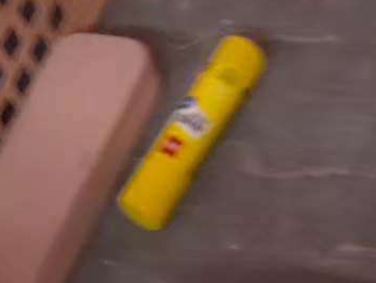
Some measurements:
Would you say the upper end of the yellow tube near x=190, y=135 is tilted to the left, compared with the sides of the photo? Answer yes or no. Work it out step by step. Ends: upper x=253, y=41; lower x=132, y=221
Result: No.
